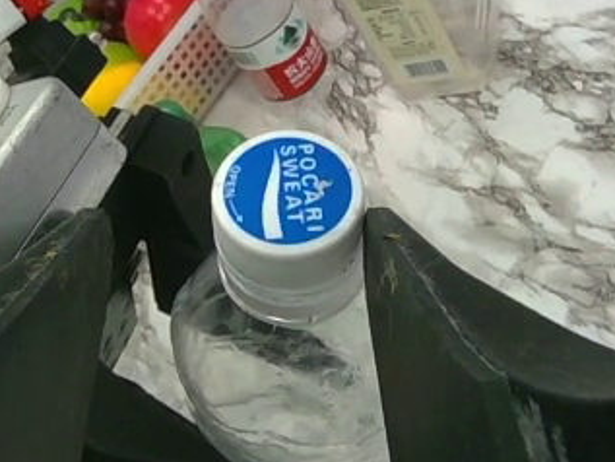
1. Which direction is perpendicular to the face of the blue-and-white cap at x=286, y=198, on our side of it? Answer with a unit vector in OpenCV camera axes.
x=-0.02, y=-0.51, z=-0.86
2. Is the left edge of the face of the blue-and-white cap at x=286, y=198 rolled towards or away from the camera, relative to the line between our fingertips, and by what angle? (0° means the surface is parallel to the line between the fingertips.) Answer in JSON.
{"direction": "away", "degrees": 3}
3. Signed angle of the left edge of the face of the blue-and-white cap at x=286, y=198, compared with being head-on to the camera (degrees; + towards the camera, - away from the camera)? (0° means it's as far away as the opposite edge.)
-3
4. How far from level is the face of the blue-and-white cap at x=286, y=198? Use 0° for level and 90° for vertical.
25 deg
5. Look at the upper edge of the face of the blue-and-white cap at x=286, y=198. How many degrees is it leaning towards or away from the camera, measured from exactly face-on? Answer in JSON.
{"direction": "away", "degrees": 33}
